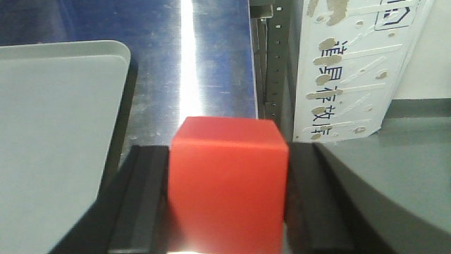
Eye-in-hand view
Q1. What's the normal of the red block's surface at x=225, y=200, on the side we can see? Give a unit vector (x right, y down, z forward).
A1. [0.03, 0.27, -0.96]

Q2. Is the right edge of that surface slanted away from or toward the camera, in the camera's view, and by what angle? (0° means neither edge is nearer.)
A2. 2° away

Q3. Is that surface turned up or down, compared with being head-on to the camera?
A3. Down

